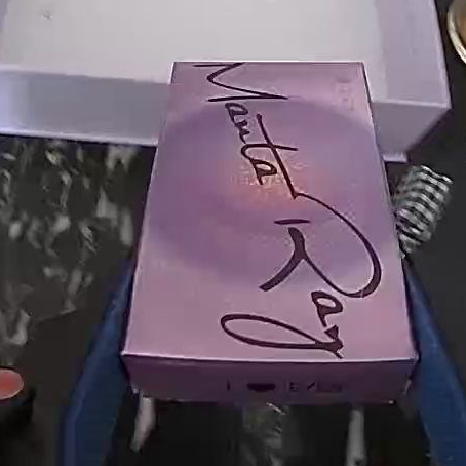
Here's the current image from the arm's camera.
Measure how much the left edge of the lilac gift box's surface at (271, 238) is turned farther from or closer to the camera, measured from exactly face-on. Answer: 3° closer.
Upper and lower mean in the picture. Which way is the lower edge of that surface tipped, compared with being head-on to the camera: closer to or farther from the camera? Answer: Closer.
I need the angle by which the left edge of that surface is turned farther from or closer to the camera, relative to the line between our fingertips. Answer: 1° closer.
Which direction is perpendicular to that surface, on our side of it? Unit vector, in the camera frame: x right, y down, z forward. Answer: [0.00, -0.64, -0.77]
